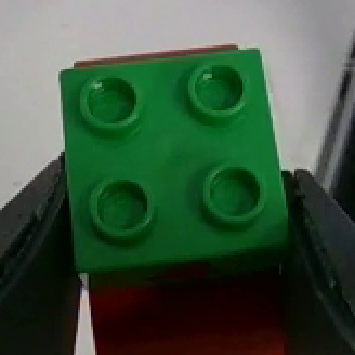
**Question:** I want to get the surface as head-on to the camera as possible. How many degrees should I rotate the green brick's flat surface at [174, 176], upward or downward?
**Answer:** Turn it 17° down.

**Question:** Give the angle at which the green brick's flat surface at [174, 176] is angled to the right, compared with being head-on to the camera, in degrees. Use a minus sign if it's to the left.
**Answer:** 0

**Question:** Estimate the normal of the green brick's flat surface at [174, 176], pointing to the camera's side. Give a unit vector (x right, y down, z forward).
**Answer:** [0.01, -0.29, -0.96]

